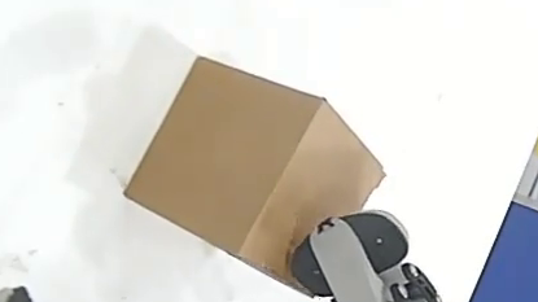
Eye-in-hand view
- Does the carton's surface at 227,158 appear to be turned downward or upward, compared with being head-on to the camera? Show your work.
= Normal (right, down, forward): x=-0.49, y=-0.42, z=-0.76
Result: Up.
